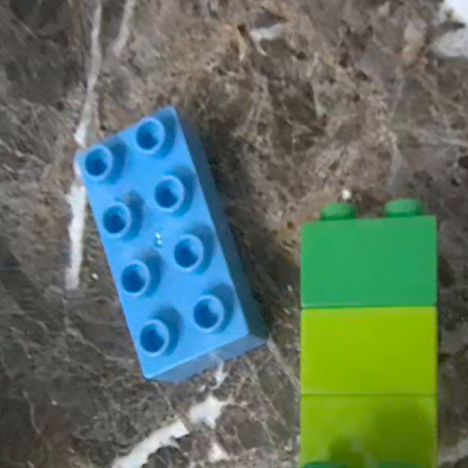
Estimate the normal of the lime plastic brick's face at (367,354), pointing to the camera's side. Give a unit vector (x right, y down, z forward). x=-0.32, y=-0.27, z=-0.91
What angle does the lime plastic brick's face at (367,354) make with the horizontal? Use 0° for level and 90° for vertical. 2°
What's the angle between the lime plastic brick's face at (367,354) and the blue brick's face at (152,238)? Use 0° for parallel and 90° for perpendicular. 1°
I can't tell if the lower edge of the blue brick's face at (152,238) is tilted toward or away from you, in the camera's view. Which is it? toward me
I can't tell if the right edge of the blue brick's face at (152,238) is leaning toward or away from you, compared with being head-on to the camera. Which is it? toward me
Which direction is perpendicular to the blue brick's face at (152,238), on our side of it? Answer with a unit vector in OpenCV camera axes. x=-0.31, y=-0.25, z=-0.92
